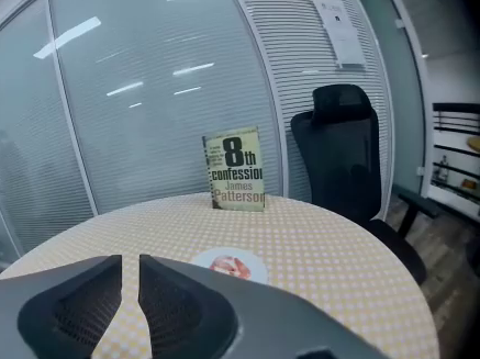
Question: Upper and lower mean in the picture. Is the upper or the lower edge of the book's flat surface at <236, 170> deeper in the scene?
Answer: lower

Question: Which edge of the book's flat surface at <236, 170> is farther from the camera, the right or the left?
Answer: left

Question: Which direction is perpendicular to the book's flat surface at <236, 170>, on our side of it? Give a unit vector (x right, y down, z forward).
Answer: x=-0.21, y=0.29, z=-0.93

